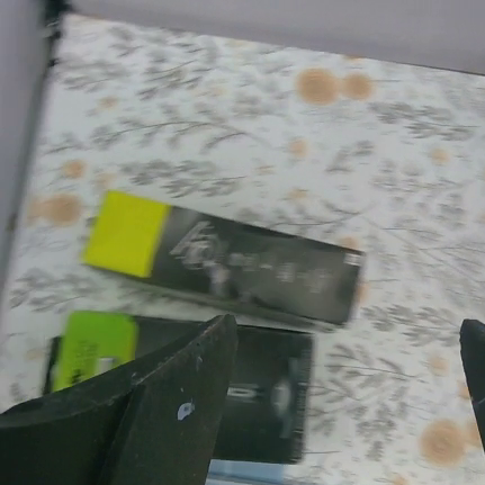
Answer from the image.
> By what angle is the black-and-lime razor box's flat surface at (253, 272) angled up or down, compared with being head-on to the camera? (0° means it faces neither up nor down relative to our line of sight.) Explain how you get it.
Normal (right, down, forward): (-0.06, -0.20, -0.98)
Result: up by 8 degrees
